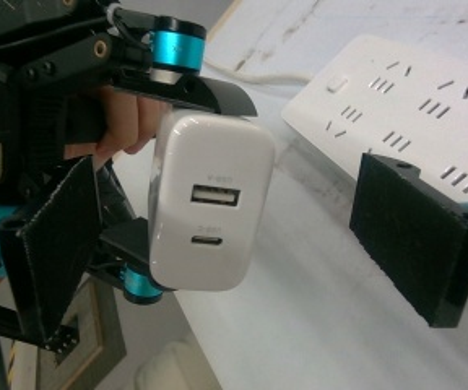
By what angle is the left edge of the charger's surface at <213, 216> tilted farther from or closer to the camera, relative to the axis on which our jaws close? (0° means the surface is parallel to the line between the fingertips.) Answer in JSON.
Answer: {"direction": "closer", "degrees": 2}
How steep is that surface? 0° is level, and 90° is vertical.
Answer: 70 degrees
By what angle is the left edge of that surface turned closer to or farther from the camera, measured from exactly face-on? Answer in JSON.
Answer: {"direction": "closer", "degrees": 5}
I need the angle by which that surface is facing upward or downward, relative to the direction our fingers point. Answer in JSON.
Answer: {"direction": "down", "degrees": 1}
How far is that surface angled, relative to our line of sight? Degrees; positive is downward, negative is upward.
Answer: 23
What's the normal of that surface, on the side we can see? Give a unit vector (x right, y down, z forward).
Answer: [0.13, 0.33, -0.94]
